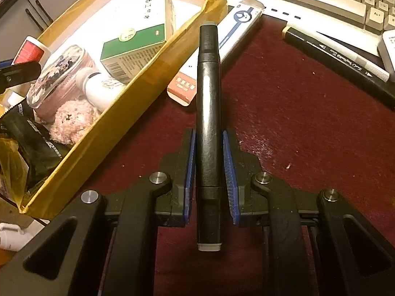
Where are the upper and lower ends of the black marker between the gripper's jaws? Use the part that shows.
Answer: (208, 22) and (208, 251)
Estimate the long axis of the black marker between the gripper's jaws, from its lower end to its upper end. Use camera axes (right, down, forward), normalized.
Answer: [0.02, -0.98, 0.18]
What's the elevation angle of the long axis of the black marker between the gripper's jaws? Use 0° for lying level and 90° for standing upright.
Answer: 6 degrees.
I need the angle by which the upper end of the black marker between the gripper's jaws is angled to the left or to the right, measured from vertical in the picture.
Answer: 0 degrees.
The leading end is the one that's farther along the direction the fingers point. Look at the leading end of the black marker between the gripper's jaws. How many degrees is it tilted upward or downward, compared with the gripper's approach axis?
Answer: Upward by 46 degrees.
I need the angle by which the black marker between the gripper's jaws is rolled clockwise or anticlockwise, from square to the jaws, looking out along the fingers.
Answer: 0 degrees.
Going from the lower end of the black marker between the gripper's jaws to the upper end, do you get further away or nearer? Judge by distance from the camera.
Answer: Further away.
